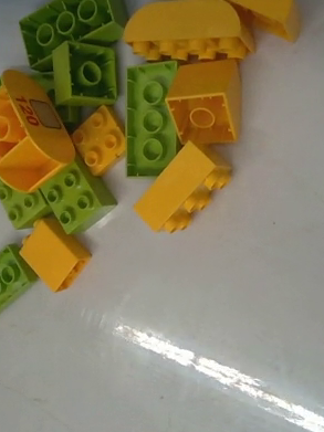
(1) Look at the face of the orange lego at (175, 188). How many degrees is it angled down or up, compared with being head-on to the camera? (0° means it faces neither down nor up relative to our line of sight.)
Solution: 0 degrees
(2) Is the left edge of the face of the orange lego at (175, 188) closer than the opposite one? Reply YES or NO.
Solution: NO
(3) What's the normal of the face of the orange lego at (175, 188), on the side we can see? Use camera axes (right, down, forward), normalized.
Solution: (-0.41, 0.05, -0.91)
